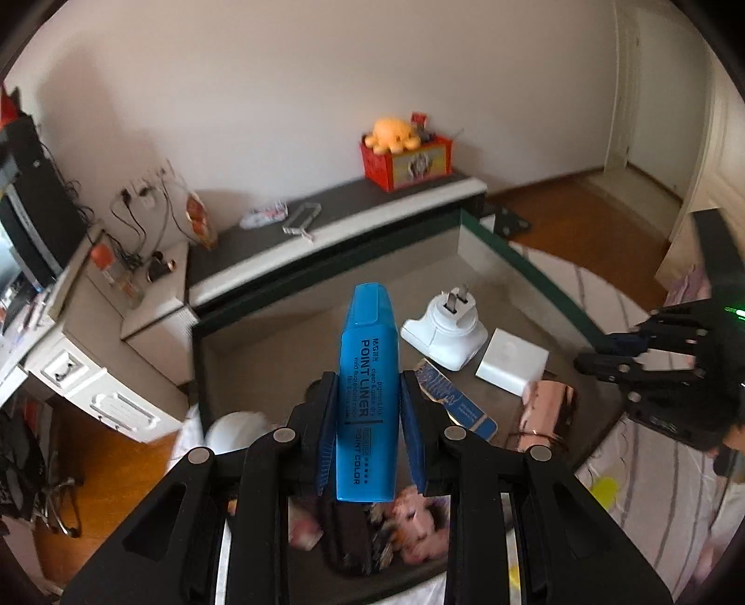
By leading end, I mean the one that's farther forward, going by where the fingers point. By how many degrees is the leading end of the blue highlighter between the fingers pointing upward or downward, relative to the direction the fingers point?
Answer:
up by 42 deg
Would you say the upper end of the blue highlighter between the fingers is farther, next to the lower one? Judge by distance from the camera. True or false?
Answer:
true
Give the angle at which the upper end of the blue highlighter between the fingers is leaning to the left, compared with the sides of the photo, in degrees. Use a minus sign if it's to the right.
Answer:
-1
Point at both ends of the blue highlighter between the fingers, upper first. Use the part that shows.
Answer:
[371, 283] and [365, 502]
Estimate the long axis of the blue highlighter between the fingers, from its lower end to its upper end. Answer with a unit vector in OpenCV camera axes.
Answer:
(0.01, -0.84, 0.55)
